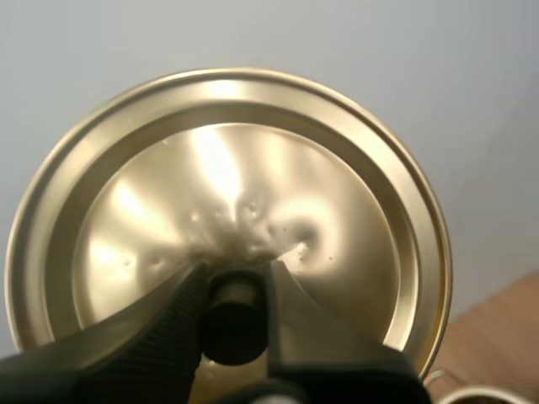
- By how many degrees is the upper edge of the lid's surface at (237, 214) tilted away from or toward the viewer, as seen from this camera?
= 7° toward
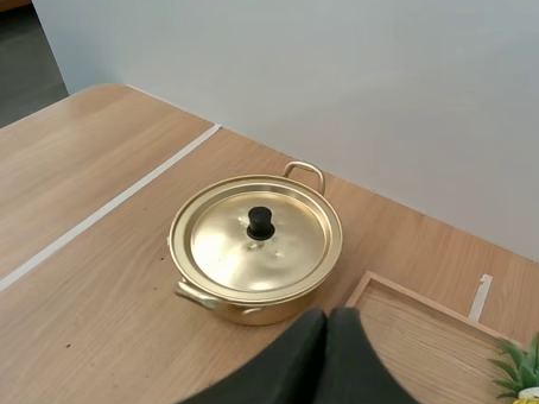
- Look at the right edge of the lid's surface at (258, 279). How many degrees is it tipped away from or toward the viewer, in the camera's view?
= 2° toward
